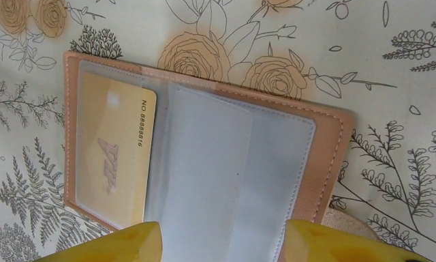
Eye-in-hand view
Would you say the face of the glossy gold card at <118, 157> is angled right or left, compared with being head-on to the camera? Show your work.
Normal (right, down, forward): [-0.43, 0.18, -0.88]
Result: Left.
